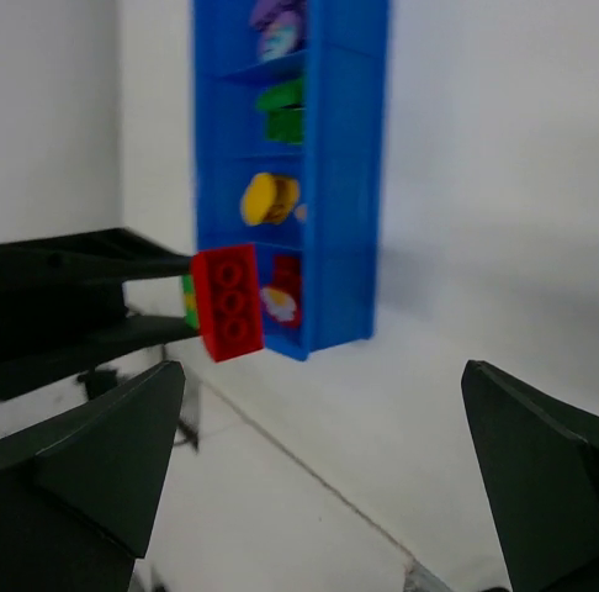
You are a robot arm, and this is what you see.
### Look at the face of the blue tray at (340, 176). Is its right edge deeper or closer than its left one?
deeper

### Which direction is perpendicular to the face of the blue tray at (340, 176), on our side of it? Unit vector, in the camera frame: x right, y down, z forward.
x=0.66, y=0.17, z=-0.73

